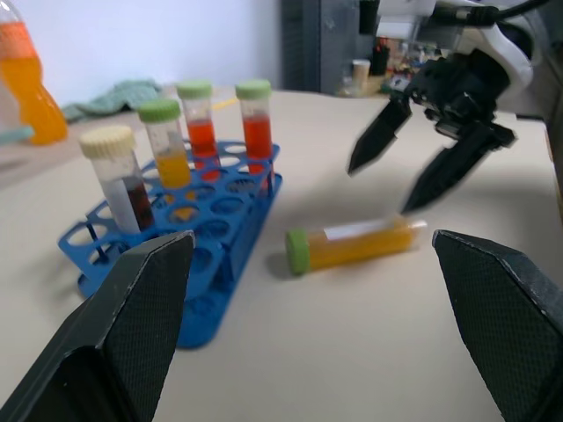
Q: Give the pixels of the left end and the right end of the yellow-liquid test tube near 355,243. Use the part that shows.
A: 287,254 and 427,230
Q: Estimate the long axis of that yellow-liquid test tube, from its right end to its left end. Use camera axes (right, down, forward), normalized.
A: (-0.97, 0.14, -0.21)
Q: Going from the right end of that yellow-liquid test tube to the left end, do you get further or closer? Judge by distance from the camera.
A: Closer
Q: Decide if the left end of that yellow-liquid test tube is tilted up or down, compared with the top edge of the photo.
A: Down
